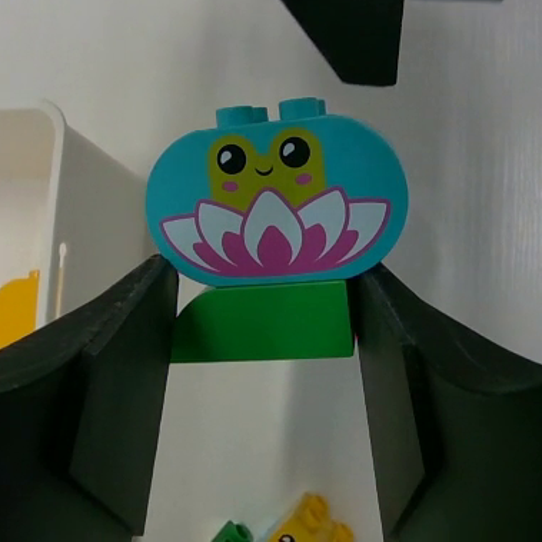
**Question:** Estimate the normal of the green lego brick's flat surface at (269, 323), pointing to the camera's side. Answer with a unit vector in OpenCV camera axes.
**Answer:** x=-0.17, y=0.28, z=-0.95

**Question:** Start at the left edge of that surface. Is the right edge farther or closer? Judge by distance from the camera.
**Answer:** closer

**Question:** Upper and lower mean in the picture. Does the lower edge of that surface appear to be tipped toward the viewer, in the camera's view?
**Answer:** no

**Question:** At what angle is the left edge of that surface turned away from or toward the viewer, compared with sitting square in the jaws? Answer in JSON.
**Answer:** {"direction": "away", "degrees": 8}

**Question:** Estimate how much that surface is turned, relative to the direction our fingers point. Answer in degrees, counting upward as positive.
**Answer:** 41

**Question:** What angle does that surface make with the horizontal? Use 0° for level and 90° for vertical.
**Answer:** 19°

